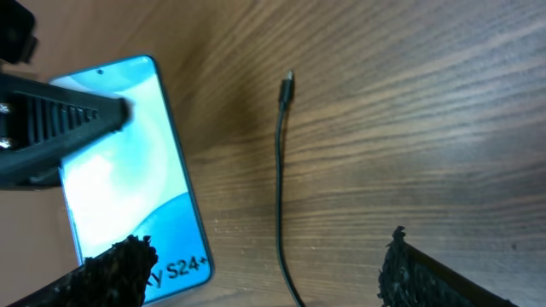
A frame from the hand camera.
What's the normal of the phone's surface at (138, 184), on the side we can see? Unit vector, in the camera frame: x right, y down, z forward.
[0.06, -0.15, -0.99]
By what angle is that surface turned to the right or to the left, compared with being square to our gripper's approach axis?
to the right by 4°
